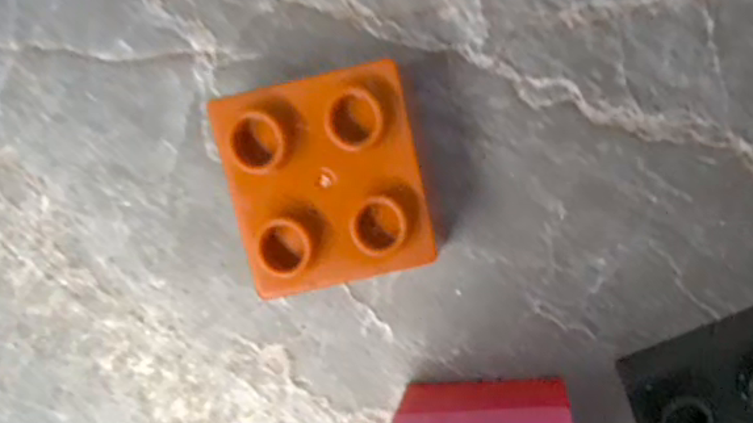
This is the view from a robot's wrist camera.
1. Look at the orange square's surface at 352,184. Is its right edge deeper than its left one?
no
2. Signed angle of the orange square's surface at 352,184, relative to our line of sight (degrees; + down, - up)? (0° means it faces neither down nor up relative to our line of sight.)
3
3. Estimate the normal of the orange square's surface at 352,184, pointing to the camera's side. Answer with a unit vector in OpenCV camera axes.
(-0.13, 0.08, -0.99)
